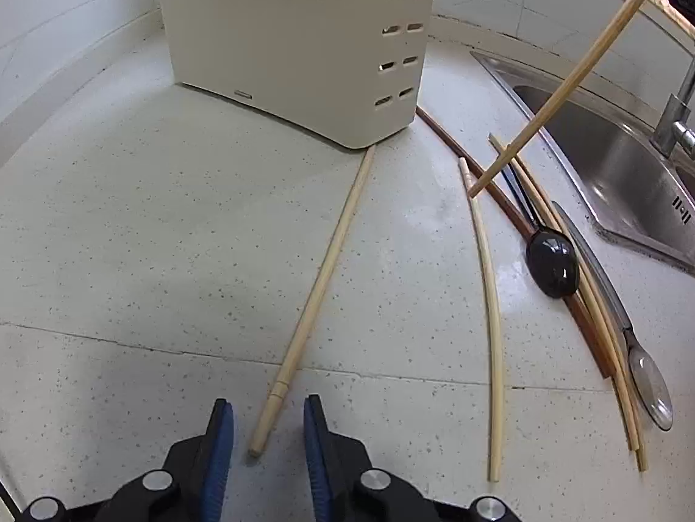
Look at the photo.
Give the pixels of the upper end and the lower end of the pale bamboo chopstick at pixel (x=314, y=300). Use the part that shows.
(x=372, y=144) and (x=252, y=456)
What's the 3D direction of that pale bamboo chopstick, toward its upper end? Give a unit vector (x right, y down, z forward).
[0.24, -0.71, 0.66]
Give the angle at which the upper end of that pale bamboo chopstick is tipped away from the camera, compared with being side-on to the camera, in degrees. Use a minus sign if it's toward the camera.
43
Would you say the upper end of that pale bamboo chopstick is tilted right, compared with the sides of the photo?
Yes
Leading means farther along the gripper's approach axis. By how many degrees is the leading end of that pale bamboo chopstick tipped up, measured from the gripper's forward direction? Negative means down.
44
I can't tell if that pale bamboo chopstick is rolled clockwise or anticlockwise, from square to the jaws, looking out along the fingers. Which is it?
Clockwise
